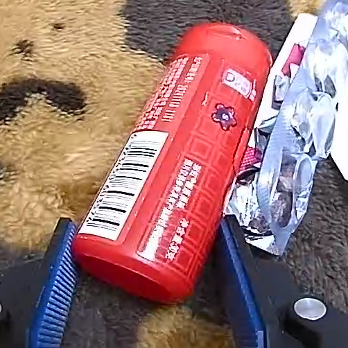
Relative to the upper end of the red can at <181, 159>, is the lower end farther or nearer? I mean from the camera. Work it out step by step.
Ends: lower <128, 293>; upper <232, 24>
Axis, upper to lower (right, down, forward): [-0.33, 0.83, -0.45]
Result: Nearer.
